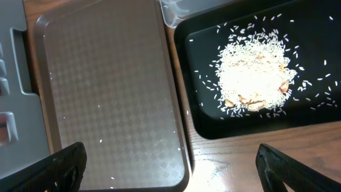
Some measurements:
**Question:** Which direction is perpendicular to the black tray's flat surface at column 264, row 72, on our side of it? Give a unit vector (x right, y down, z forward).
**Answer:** (-0.27, 0.04, -0.96)

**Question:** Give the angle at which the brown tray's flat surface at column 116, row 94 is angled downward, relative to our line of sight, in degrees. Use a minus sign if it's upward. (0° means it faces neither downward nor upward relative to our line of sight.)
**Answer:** 2

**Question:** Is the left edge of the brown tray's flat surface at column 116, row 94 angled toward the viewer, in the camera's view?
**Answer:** No

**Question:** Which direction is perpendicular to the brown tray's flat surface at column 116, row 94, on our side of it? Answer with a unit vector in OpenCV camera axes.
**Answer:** (-0.27, 0.04, -0.96)

